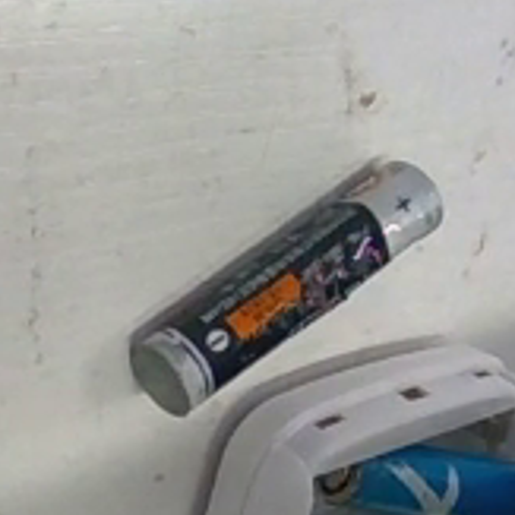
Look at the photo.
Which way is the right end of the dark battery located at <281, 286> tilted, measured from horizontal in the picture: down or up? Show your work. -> Ends: right <431, 179>; left <140, 386>
Result: up
